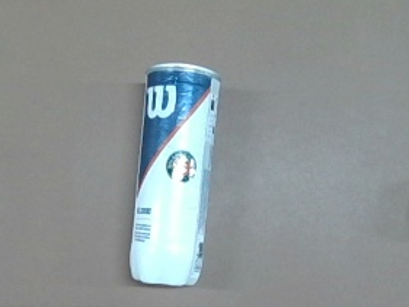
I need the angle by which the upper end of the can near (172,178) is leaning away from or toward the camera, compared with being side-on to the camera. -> Away from the camera by 4°
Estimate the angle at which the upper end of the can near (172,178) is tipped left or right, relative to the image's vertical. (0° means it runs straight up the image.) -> Right by 5°
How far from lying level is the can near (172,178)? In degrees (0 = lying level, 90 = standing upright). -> 2°
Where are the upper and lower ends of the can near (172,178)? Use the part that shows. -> (183,63) and (163,285)
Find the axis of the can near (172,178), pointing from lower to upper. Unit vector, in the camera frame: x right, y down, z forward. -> (0.10, -0.99, 0.11)
